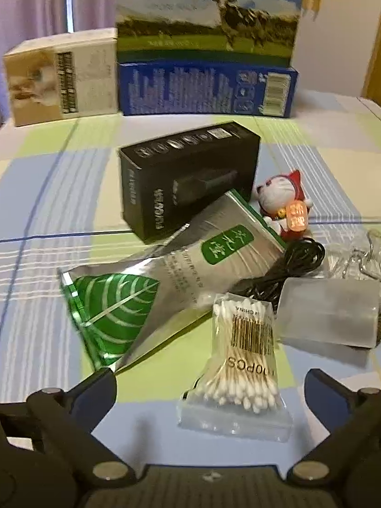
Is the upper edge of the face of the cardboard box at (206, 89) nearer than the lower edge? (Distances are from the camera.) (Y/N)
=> Y
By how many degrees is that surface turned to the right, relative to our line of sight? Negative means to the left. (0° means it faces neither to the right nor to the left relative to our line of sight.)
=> 7
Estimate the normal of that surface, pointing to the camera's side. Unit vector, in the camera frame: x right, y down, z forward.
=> x=0.08, y=0.70, z=-0.71
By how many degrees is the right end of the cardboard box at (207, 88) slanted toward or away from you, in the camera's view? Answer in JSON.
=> {"direction": "away", "degrees": 8}
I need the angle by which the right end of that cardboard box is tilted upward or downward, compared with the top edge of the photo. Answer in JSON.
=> {"direction": "down", "degrees": 2}
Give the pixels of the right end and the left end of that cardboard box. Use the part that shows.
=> (295, 95) and (118, 90)
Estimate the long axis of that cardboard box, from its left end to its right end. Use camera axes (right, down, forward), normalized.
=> x=1.00, y=-0.04, z=0.08
